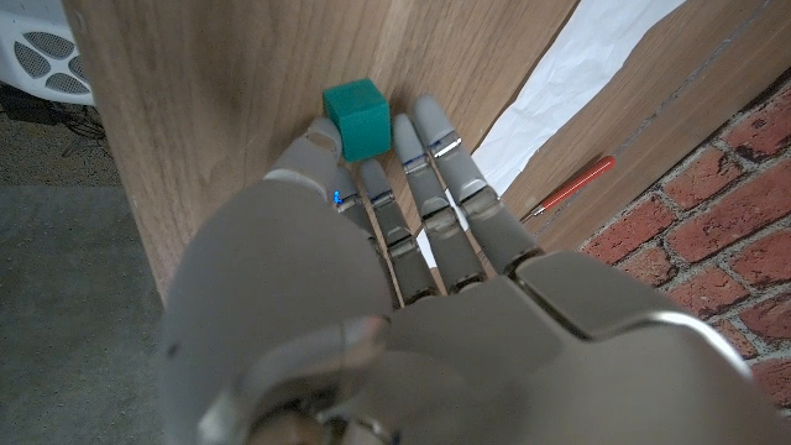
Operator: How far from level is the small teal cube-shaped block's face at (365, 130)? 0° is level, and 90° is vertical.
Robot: 2°
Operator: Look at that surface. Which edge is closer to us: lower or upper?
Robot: upper
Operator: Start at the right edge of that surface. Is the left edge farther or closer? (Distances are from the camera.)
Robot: closer
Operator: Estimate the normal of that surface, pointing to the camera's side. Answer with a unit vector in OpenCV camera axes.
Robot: x=0.39, y=0.72, z=-0.57
